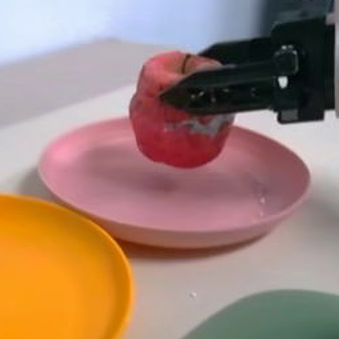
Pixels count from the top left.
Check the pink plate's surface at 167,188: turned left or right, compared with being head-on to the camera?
Right.

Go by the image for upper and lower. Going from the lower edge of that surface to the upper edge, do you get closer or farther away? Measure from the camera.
Farther away.

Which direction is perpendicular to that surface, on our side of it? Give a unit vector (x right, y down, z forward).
x=0.09, y=-0.90, z=-0.43

